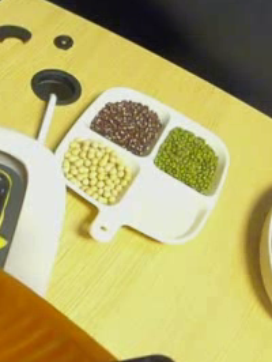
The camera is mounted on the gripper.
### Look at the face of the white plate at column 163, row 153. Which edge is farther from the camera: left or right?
Right.

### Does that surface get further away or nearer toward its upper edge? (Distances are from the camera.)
Further away.

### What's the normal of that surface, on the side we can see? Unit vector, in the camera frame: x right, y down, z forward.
[0.38, -0.51, -0.77]

